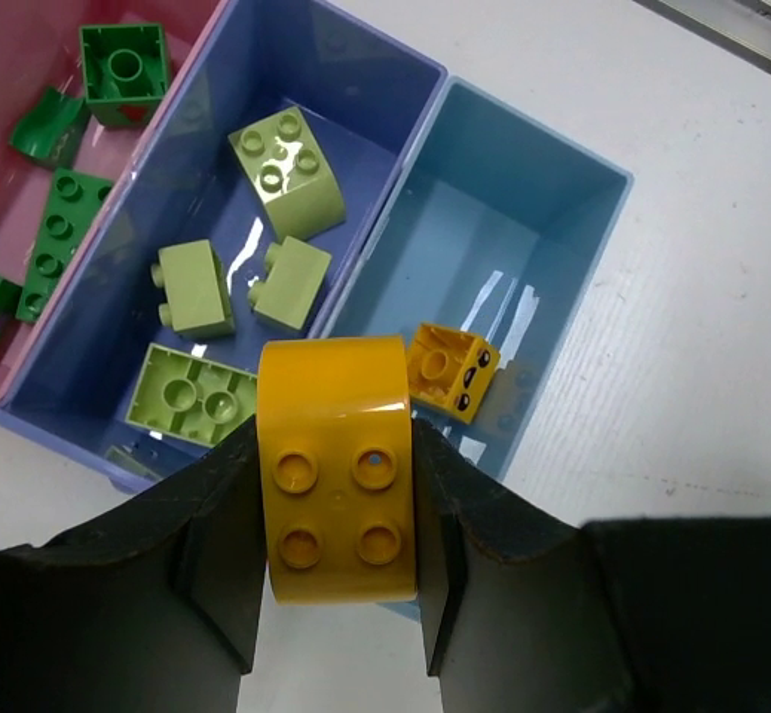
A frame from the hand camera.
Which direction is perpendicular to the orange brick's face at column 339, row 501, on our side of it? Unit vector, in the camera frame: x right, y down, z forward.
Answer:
[-0.03, 0.09, -1.00]
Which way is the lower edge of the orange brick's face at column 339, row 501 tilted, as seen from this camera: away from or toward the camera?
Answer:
Away.
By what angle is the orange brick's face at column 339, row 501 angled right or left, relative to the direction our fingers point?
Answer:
5 deg left.
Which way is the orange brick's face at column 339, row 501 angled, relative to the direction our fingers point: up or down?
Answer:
Up.
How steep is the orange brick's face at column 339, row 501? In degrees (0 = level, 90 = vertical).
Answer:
16 deg.
